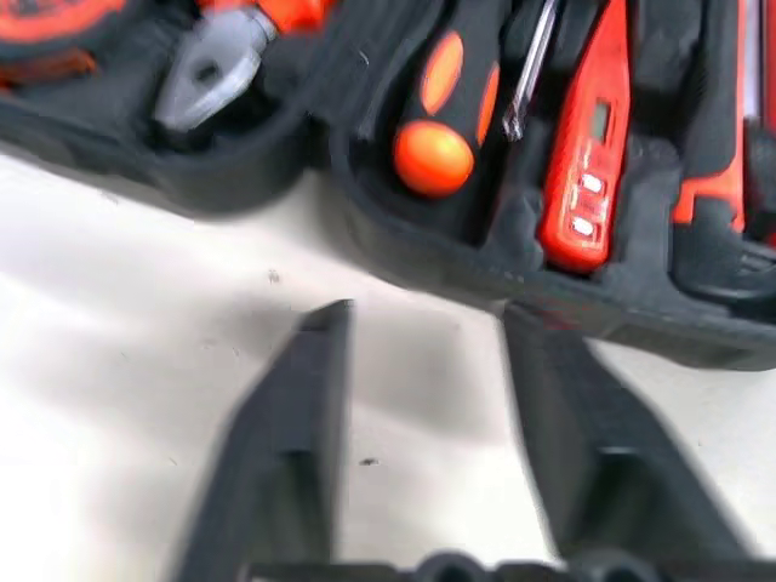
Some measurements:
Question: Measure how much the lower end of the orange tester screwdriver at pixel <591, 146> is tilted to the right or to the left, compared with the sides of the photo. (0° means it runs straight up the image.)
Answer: left by 10 deg

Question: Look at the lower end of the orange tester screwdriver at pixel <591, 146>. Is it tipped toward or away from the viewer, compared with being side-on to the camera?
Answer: toward

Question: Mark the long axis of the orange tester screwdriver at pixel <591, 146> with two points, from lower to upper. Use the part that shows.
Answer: <568, 271> and <617, 0>

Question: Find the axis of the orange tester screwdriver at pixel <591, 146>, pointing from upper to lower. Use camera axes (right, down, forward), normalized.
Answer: (-0.31, 0.85, -0.43)

